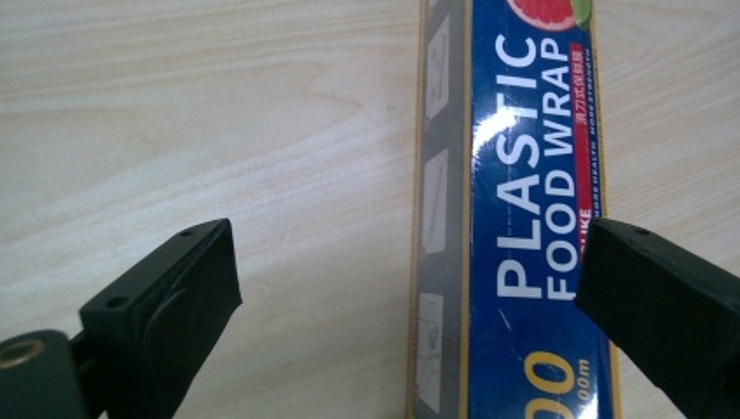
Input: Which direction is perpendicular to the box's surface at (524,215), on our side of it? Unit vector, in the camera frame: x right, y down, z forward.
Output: (0.12, -0.18, -0.98)
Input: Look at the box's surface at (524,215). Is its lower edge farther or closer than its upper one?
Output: Closer.
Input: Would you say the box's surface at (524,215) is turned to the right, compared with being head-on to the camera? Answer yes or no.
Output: Yes.
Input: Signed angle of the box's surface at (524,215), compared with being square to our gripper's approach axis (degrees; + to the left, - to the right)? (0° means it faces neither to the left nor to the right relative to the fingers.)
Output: -8
